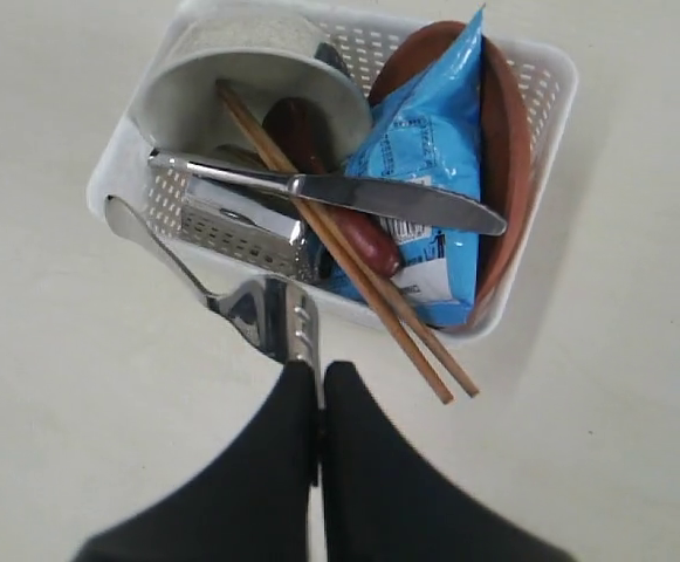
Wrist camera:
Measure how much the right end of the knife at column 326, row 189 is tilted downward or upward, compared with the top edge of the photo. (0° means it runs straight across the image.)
Downward by 10 degrees.

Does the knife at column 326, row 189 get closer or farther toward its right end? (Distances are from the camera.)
Closer.

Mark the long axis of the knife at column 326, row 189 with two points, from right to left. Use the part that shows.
column 507, row 219 and column 149, row 159

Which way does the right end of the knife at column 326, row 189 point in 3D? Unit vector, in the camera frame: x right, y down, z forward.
x=0.79, y=0.23, z=-0.56

